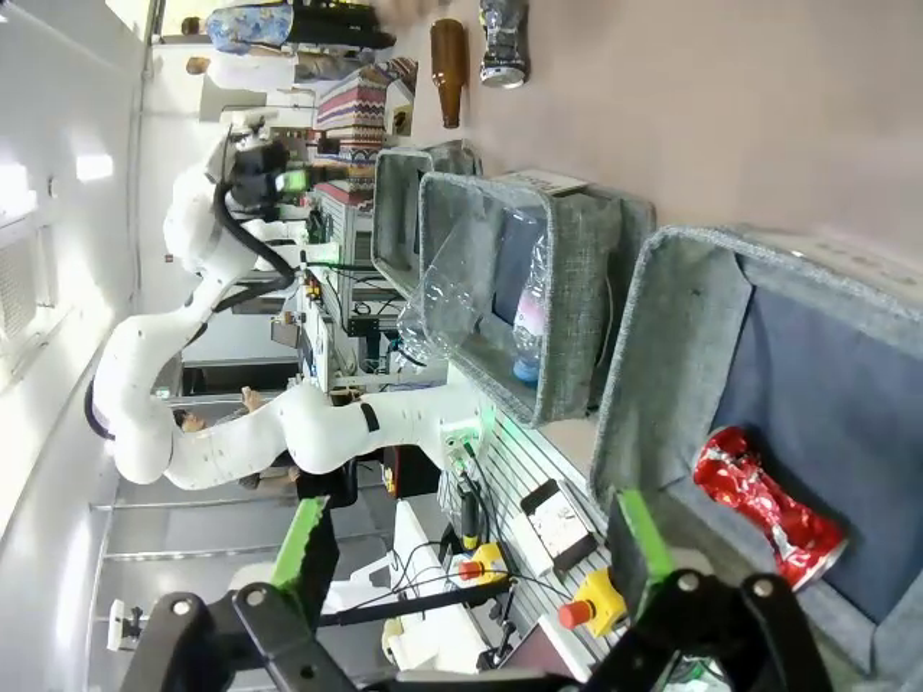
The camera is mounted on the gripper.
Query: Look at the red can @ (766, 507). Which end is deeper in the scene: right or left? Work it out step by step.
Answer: Ends: left (702, 444); right (828, 570)
Axis, right to left (right, down, forward): [-0.36, -0.48, 0.80]
Result: left
